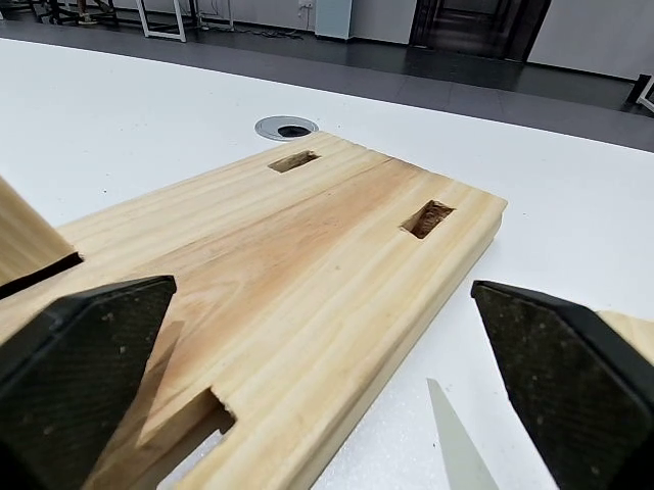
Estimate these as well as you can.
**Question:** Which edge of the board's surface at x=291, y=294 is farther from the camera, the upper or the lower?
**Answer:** The upper edge.

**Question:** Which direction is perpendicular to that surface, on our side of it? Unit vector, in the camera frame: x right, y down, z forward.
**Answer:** [0.07, -0.76, -0.65]

